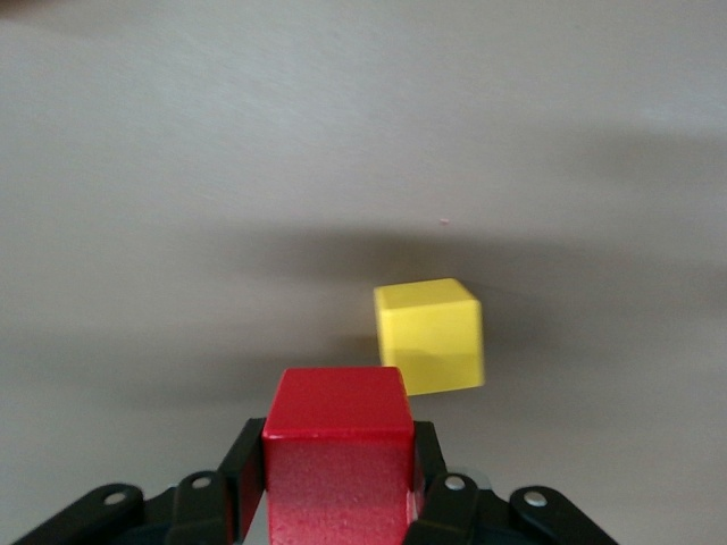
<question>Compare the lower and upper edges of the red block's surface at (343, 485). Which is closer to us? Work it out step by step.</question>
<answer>Normal (right, down, forward): x=-0.01, y=0.16, z=-0.99
Result: The upper edge</answer>
